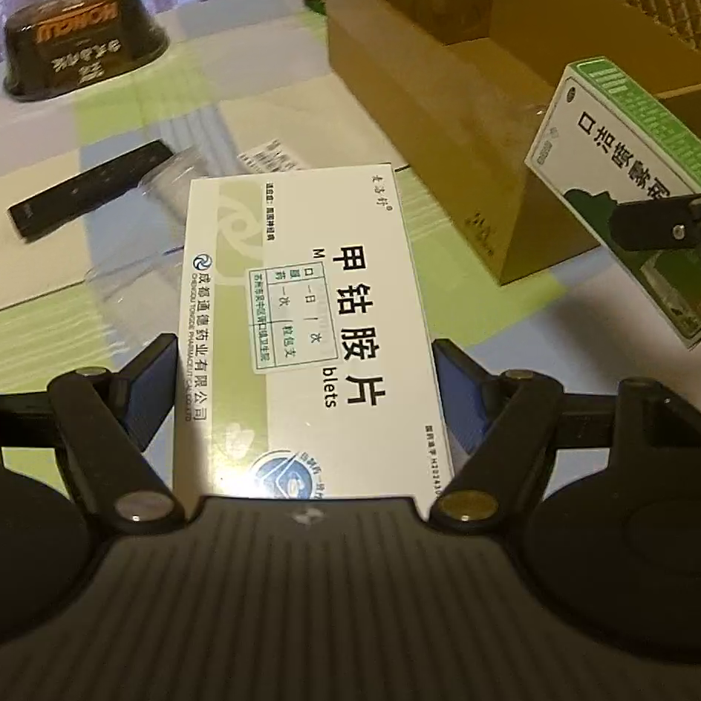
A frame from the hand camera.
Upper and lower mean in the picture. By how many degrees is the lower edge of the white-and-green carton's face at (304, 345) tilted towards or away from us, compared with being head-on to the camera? Towards by 25 deg
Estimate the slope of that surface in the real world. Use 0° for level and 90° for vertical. 9 deg
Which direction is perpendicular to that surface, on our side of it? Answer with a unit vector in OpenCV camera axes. x=0.03, y=-0.41, z=-0.91
